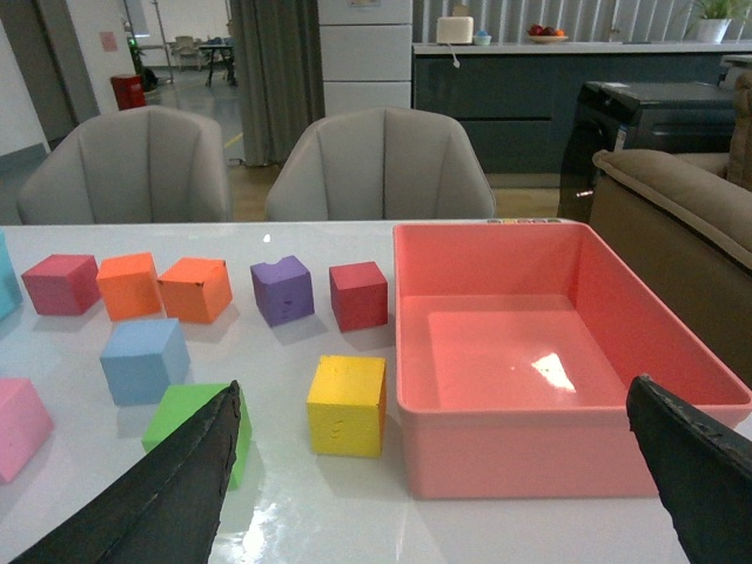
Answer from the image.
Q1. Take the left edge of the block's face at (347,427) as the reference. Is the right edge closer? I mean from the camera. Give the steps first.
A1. Normal (right, down, forward): x=-0.13, y=0.49, z=-0.86
Result: yes

